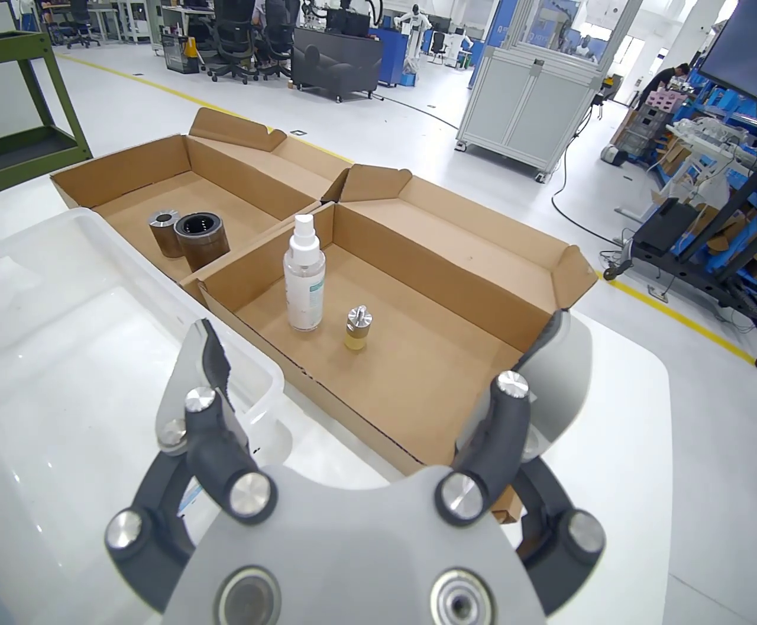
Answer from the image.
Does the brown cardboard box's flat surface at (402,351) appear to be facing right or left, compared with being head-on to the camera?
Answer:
Right
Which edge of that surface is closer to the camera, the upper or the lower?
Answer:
Lower
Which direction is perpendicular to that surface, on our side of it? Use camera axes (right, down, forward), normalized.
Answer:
[0.14, -0.61, -0.78]
